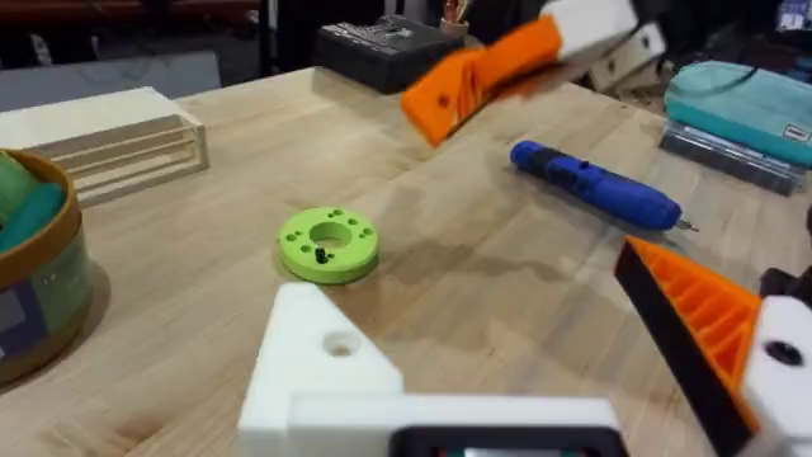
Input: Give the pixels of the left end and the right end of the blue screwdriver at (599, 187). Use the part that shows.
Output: (513, 148) and (696, 230)
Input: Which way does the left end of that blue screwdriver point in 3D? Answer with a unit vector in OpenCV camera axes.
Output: x=-0.75, y=-0.47, z=0.47
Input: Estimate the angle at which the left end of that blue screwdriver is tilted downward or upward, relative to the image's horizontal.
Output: 24 deg up.
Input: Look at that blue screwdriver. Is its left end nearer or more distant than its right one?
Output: More distant.
